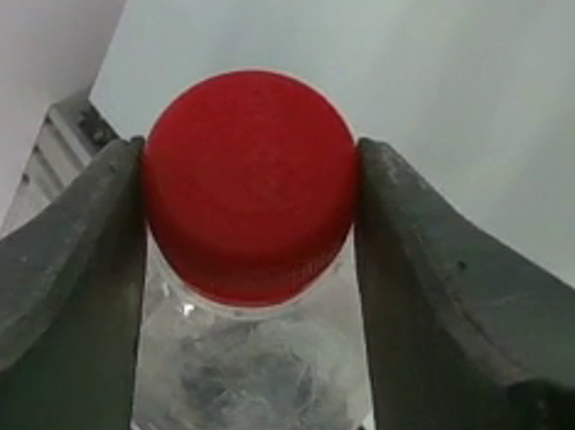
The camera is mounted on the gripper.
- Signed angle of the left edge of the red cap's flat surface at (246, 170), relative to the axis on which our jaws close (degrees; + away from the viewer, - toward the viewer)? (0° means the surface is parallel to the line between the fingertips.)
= -1
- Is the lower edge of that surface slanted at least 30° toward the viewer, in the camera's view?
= No.
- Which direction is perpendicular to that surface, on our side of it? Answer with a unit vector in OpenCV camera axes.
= [0.03, -0.29, -0.96]
